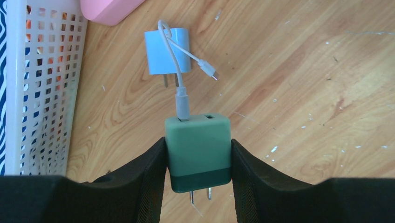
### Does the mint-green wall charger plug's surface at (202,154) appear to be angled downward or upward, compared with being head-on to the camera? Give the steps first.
Normal (right, down, forward): (0.16, 0.14, -0.98)
Result: Downward.

